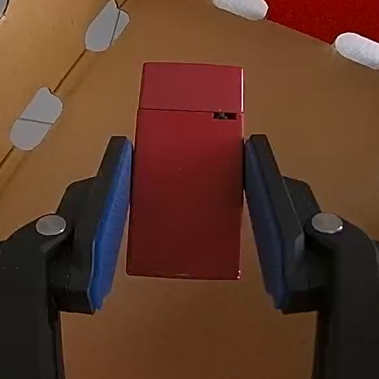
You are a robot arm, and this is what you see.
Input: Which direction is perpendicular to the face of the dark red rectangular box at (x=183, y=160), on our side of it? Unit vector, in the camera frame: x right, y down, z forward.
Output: x=0.00, y=-0.11, z=-0.99
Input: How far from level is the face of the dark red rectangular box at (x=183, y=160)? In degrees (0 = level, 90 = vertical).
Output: 12°
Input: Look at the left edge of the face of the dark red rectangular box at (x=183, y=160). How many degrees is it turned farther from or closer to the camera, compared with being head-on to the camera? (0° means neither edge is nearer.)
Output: 1° farther
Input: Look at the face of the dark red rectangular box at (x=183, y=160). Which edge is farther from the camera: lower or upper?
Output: Upper
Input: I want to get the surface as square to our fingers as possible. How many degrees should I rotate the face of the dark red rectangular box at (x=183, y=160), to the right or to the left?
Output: Turn it 2° right
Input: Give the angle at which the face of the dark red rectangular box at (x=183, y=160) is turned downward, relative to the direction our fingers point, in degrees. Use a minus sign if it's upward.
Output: -42
